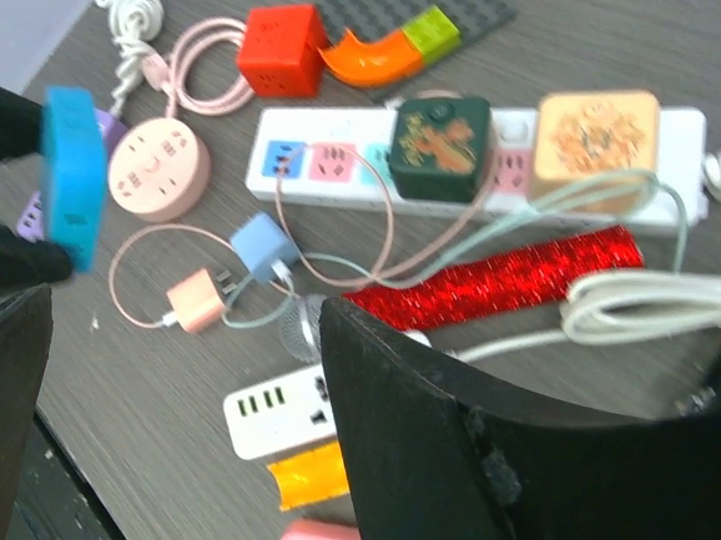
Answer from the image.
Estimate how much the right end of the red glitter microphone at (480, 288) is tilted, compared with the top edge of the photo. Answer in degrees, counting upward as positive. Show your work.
Ends: right (636, 246); left (352, 323)
Result: 15
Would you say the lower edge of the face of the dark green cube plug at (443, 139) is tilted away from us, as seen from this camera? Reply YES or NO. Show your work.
Normal (right, down, forward): (-0.19, -0.24, -0.95)
Result: NO
